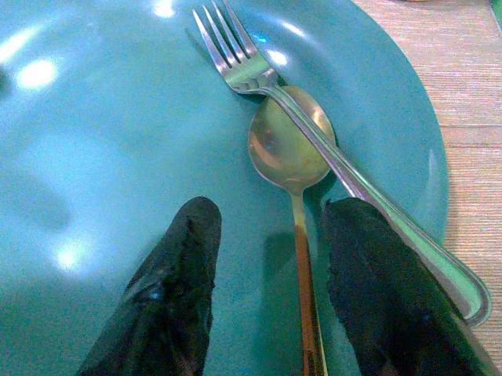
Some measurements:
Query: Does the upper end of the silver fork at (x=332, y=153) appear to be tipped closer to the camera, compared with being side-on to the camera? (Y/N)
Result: N
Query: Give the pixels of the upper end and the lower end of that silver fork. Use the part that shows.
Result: (x=192, y=11) and (x=491, y=316)
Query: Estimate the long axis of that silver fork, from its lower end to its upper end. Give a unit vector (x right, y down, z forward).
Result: x=-0.54, y=-0.72, z=0.44
